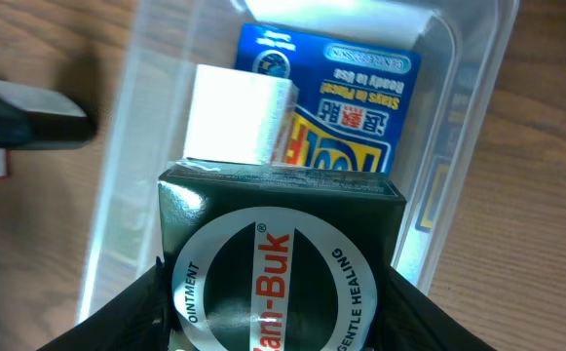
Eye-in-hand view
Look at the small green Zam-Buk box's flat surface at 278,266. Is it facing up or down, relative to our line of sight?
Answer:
Down
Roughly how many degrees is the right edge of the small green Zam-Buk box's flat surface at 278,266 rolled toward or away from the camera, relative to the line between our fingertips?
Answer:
Toward by 6°
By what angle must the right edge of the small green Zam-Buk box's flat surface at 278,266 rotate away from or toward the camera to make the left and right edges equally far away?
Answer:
Turn it away from the camera by 7°
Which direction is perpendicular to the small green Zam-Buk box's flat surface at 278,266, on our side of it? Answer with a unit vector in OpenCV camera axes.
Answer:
x=-0.09, y=0.28, z=-0.96
